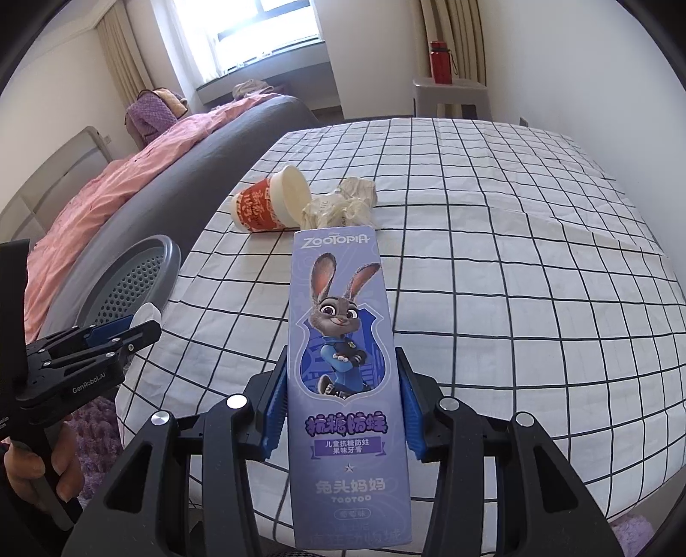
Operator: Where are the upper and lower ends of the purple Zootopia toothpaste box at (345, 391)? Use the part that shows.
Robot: (334, 227) and (357, 550)
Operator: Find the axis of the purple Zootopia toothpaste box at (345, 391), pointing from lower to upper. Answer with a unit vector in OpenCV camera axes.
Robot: [-0.06, -0.82, 0.57]
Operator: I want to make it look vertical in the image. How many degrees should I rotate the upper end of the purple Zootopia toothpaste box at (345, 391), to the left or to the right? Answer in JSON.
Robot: {"turn": "right", "degrees": 4}
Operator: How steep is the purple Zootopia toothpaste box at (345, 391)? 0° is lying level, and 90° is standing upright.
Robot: 6 deg
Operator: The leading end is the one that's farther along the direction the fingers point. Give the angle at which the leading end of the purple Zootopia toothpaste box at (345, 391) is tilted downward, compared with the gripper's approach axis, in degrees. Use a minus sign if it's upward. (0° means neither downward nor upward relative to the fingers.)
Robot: -42
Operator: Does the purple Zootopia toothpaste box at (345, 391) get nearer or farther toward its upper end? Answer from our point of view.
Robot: Farther
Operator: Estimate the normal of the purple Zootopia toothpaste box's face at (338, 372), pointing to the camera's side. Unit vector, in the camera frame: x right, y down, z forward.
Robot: [-0.05, -0.56, -0.83]
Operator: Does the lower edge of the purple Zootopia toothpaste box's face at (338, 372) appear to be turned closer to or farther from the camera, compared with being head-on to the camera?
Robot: Closer
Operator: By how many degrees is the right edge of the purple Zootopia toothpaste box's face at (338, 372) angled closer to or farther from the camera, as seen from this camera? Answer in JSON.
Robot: {"direction": "closer", "degrees": 4}
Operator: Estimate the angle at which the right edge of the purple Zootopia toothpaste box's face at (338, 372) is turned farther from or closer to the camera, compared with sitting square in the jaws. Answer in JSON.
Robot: {"direction": "closer", "degrees": 3}
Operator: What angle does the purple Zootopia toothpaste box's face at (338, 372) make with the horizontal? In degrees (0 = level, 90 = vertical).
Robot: 11 deg
